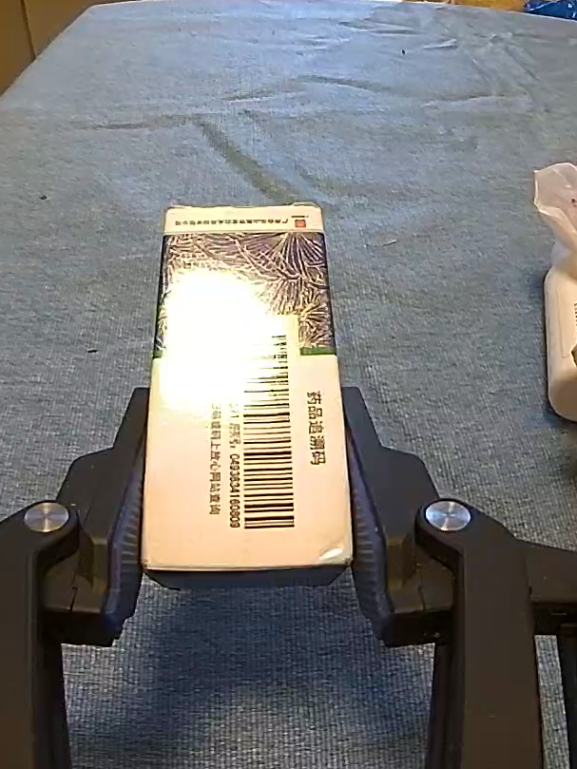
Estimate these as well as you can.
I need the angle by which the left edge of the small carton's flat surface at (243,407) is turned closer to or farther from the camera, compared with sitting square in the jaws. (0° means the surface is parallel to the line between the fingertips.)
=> farther by 2°
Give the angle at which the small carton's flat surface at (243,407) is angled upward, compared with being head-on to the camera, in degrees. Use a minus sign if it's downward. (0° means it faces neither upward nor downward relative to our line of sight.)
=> 22
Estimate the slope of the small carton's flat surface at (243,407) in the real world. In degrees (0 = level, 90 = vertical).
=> 14°
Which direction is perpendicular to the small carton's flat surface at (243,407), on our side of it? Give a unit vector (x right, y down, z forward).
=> (0.04, -0.40, -0.91)
